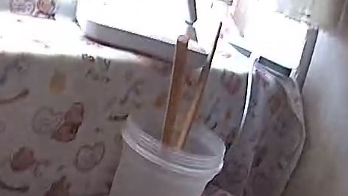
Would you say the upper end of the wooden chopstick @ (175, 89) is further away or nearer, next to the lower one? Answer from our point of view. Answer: nearer
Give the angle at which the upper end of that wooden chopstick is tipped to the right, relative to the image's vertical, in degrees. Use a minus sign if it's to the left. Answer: 9
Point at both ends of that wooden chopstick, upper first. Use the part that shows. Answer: (183, 33) and (165, 145)
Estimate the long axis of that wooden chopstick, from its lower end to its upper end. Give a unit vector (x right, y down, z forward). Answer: (0.11, -0.62, -0.78)
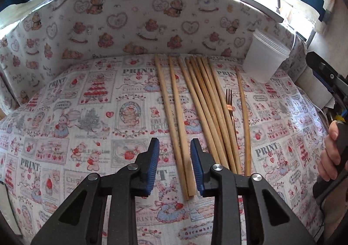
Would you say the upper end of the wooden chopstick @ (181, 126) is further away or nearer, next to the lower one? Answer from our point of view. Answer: further away
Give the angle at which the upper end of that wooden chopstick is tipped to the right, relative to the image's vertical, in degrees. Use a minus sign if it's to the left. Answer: -9
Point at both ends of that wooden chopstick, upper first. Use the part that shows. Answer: (169, 56) and (192, 195)
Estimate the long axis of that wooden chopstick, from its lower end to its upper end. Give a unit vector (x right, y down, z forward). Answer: (-0.11, -0.85, 0.51)
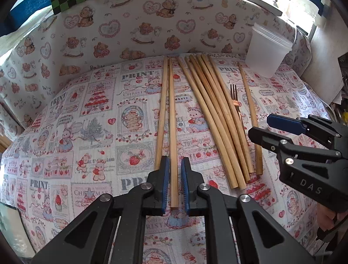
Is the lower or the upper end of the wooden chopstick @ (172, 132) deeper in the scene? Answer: upper
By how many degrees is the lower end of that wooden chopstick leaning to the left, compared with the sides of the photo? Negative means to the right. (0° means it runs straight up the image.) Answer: -2
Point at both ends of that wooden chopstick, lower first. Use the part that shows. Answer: (174, 208) and (170, 57)
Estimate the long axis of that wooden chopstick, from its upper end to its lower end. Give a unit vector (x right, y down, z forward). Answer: (0.03, 0.86, -0.51)
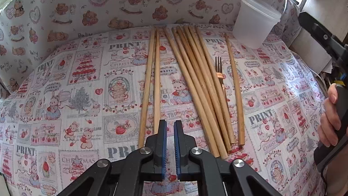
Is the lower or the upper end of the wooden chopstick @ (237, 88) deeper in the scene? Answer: upper
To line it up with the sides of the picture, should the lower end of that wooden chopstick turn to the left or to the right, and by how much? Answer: turn it left by 8 deg
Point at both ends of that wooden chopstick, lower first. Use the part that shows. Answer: (241, 145) and (225, 33)
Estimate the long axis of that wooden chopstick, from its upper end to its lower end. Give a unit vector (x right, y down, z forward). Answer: (-0.16, 0.83, -0.54)
